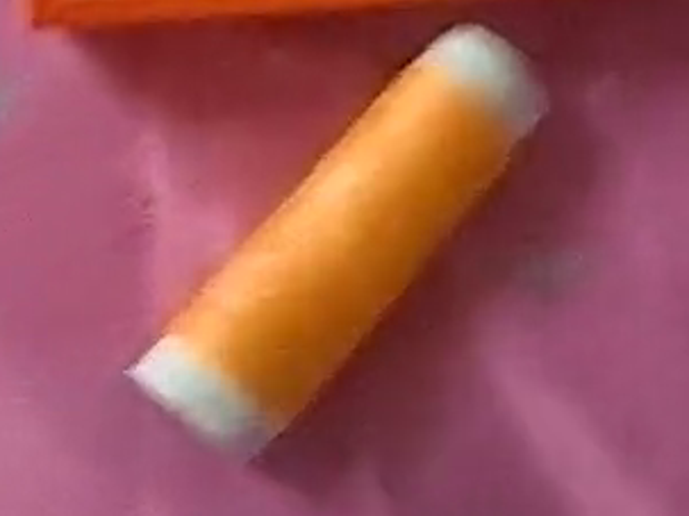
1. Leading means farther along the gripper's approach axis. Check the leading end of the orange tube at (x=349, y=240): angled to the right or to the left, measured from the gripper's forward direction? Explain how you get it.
Ends: upper (x=511, y=48); lower (x=181, y=424)
Axis, lower to upper (right, down, forward): x=0.64, y=-0.75, z=0.19
Fingers: x=-0.01, y=-0.64, z=0.77
Result: to the right
